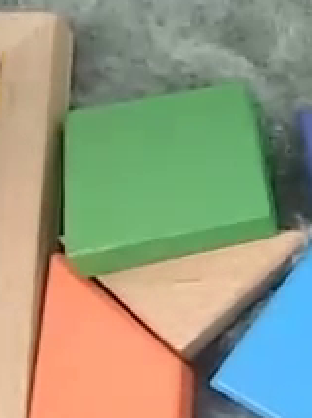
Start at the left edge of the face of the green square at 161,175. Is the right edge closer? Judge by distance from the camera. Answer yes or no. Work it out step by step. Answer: Normal (right, down, forward): (-0.22, -0.43, -0.87)
Result: Yes.
